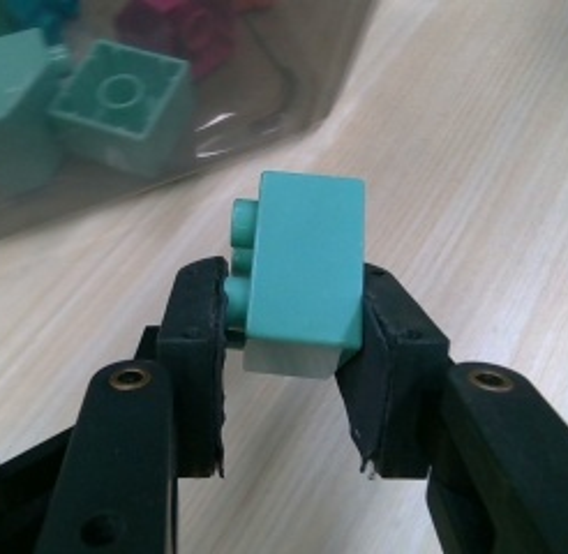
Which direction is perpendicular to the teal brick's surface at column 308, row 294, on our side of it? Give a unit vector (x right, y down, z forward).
(0.12, -0.22, -0.97)
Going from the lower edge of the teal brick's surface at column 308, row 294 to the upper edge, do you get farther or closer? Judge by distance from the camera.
Farther
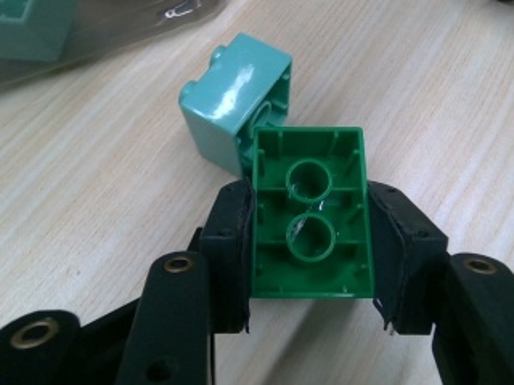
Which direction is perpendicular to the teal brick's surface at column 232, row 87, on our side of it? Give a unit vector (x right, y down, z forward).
(-0.03, -0.33, -0.94)
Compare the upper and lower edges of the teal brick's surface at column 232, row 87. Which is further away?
Upper
